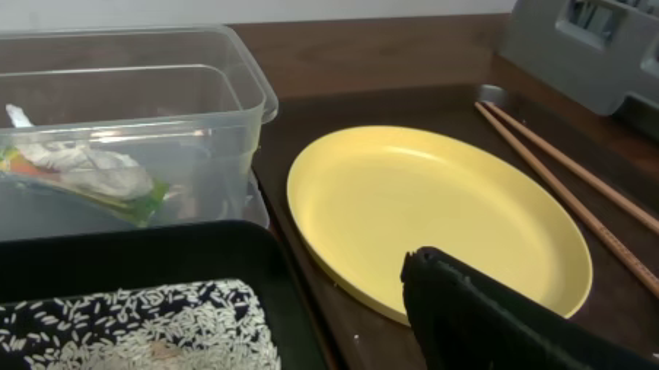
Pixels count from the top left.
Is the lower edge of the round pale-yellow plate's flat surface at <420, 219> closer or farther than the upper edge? closer
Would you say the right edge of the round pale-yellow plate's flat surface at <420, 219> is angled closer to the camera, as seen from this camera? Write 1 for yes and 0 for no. 0
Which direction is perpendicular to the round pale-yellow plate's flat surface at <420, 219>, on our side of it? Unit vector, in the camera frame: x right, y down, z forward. (0.20, -0.74, -0.65)
